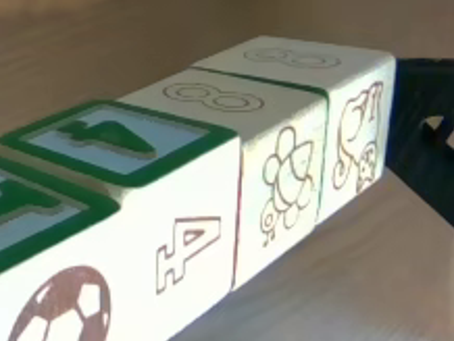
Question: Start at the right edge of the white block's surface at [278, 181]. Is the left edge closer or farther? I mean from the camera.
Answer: closer

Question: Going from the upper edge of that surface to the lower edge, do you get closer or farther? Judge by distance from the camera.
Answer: farther

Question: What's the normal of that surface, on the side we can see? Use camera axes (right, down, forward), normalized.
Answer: x=0.86, y=0.20, z=-0.46

